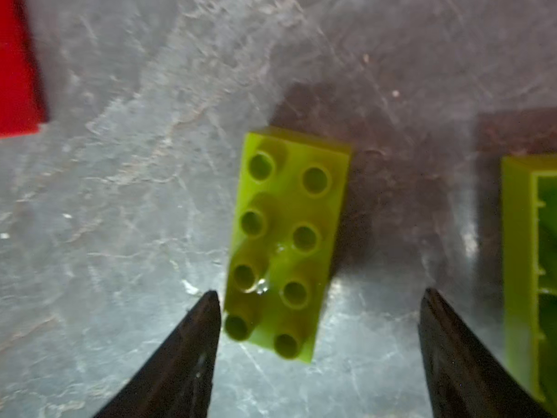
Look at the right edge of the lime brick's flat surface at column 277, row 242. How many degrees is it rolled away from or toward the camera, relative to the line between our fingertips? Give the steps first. Normal (right, down, forward): x=-0.28, y=0.27, z=-0.92
Line between the fingertips: x=0.99, y=0.01, z=-0.11
Result: 10° toward.
